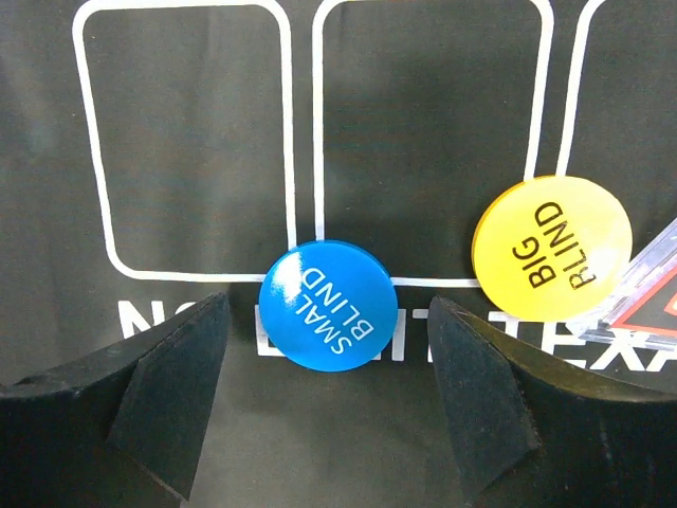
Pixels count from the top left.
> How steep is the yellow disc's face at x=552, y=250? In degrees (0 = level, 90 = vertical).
1 deg
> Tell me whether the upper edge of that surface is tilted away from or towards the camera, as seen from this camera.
Towards the camera
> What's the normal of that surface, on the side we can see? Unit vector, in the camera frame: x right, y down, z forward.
[-0.09, 0.27, -0.96]
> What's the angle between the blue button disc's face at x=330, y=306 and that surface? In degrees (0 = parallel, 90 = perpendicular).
1 deg
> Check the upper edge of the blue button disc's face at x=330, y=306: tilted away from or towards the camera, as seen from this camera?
Towards the camera
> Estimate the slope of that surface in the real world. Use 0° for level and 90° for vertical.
2 deg
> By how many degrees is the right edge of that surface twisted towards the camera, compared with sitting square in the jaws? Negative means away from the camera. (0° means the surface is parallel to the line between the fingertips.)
5
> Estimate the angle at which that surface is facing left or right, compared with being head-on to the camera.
Left by 6 deg
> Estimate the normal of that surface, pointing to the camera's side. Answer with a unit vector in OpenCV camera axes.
[-0.07, 0.26, -0.96]
